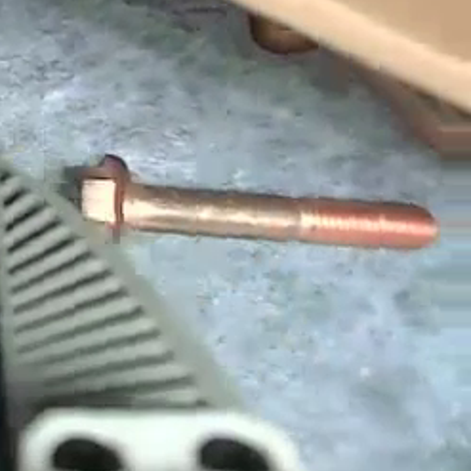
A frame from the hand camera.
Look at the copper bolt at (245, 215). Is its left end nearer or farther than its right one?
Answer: Nearer.
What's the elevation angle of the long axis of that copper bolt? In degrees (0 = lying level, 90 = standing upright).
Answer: 1°.
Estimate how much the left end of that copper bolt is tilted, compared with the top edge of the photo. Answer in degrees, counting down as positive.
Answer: -5
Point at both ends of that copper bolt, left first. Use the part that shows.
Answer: (79, 201) and (437, 231)
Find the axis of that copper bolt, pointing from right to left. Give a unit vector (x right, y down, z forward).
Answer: (-0.95, -0.05, -0.32)
